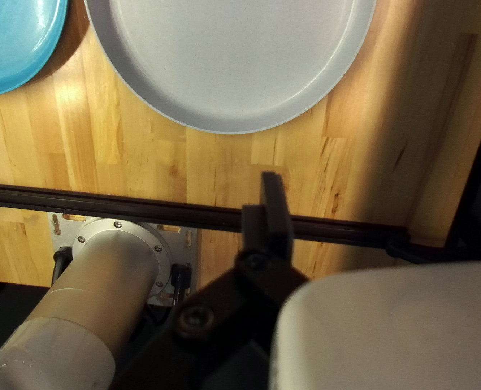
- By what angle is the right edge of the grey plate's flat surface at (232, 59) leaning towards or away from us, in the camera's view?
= 7 degrees towards
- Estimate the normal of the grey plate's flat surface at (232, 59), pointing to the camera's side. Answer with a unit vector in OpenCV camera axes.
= (-0.10, 0.44, -0.89)
